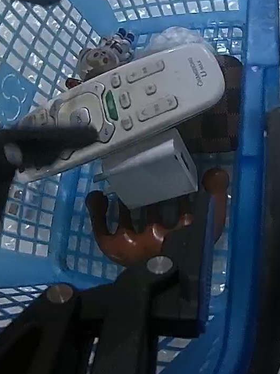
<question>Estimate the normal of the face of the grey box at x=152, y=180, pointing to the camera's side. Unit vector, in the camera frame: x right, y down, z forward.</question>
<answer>x=-0.01, y=0.74, z=-0.67</answer>
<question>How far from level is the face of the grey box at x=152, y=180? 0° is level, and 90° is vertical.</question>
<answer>65°</answer>
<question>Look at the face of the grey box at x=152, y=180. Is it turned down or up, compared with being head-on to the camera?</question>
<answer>down</answer>
